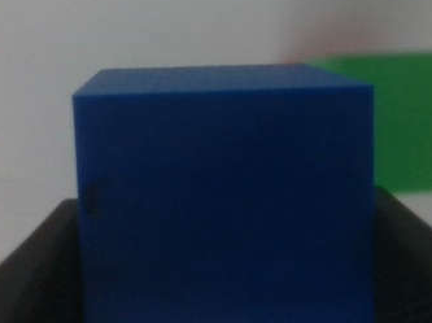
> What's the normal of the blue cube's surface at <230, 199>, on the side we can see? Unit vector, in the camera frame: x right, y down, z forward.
(0.06, 0.12, -0.99)
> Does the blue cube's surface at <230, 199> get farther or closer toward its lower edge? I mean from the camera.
Farther.
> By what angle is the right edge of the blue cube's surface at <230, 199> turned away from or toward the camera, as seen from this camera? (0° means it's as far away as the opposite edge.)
5 degrees away from the camera.
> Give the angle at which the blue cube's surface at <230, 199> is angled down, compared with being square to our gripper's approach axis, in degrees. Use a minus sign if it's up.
-22
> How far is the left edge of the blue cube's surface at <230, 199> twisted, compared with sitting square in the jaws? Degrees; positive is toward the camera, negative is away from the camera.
4
